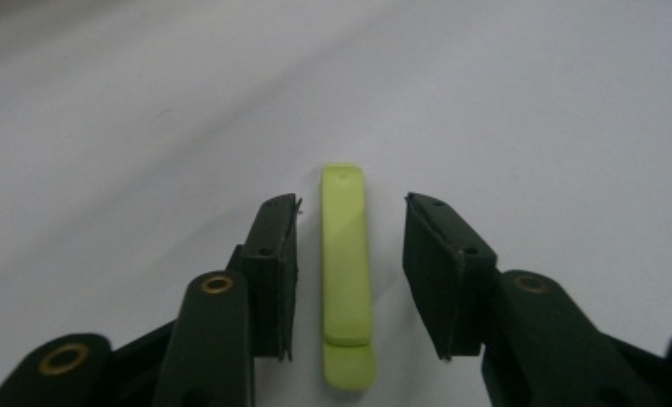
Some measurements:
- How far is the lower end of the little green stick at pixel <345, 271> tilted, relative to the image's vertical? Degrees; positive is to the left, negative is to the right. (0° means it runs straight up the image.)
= -2
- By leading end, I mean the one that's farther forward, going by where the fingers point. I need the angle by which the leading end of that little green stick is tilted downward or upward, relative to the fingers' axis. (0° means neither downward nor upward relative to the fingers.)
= 46° up
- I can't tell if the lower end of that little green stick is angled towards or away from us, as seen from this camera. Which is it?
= Towards
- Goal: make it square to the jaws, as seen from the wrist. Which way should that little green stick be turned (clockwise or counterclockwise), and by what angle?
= 0°
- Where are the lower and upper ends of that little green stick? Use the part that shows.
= <350, 391> and <341, 163>
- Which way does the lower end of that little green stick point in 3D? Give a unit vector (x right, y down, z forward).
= x=0.03, y=0.89, z=-0.45
